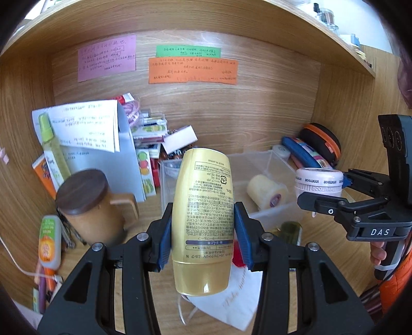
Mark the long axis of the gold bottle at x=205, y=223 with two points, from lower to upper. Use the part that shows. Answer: x=200, y=296 and x=209, y=148
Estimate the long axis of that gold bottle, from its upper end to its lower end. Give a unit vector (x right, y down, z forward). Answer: [-0.06, 0.93, -0.36]
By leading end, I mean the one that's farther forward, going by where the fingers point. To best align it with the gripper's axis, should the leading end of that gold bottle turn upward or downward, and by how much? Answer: Turn it down by 53°
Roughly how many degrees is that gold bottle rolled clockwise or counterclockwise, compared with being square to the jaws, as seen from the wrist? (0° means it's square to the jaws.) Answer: CW by 4°
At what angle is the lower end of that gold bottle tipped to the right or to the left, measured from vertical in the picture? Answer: Left by 3°
